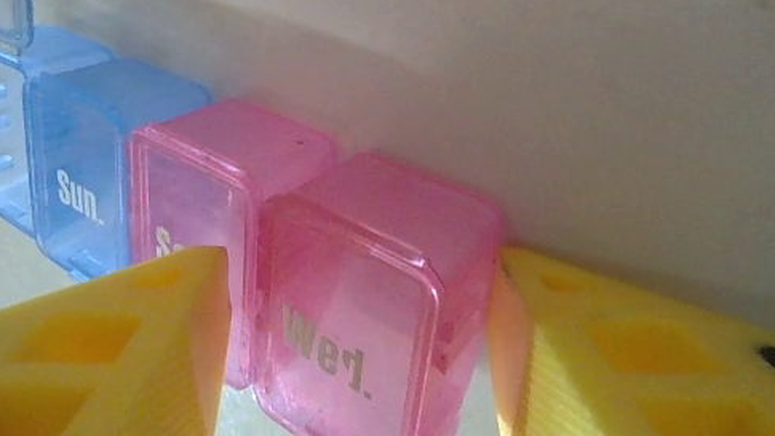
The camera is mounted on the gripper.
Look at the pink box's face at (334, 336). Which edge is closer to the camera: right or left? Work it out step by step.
Normal (right, down, forward): (-0.50, 0.43, -0.75)
Result: The right edge.
